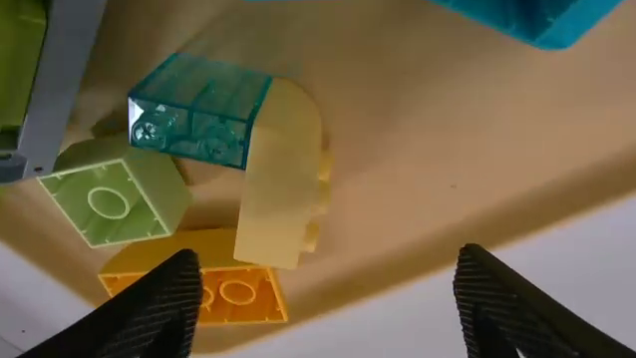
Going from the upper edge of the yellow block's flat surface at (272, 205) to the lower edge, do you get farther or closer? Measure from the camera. Farther.
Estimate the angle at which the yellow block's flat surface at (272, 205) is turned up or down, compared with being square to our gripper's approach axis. 2° down.
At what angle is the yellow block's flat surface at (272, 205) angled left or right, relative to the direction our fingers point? 2° left.
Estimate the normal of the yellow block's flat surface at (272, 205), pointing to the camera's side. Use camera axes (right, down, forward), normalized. (-0.05, 0.58, -0.81)
